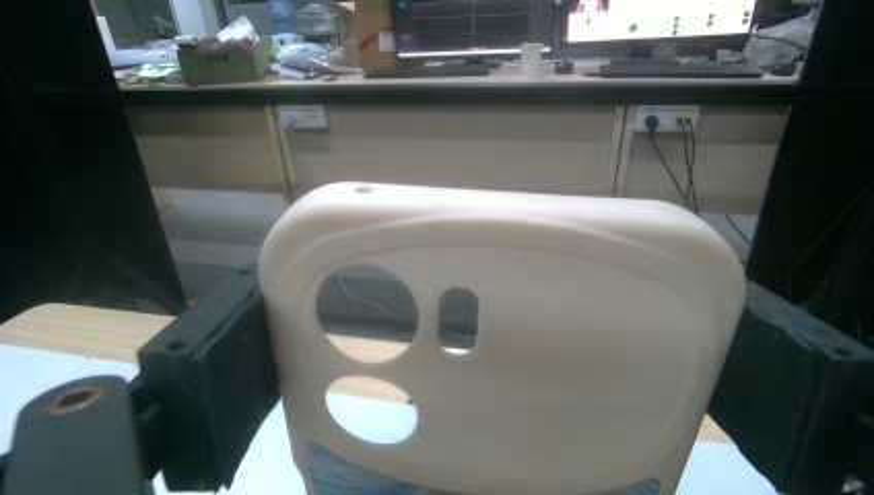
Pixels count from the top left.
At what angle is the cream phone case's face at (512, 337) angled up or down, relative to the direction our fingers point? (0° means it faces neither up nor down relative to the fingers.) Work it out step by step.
Normal (right, down, forward): (-0.13, 0.31, -0.94)
Fingers: (0.00, -0.31, 0.95)
Result: down by 1°
